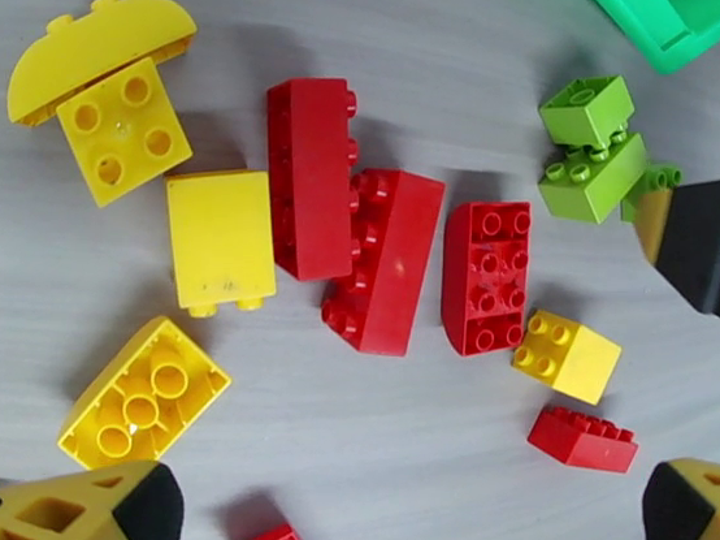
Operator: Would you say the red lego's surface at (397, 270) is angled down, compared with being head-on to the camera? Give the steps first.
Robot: Normal (right, down, forward): (0.42, 0.18, -0.89)
Result: Yes.
